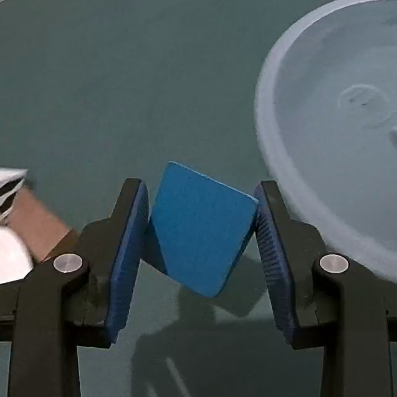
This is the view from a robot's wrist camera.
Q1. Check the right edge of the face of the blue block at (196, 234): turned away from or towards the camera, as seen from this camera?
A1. Towards the camera.

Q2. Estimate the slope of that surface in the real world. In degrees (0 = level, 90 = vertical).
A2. 31°.

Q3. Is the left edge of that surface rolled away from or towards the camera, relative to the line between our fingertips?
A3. Away from the camera.

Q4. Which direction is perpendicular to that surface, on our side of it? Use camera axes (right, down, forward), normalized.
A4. x=-0.27, y=0.06, z=-0.96

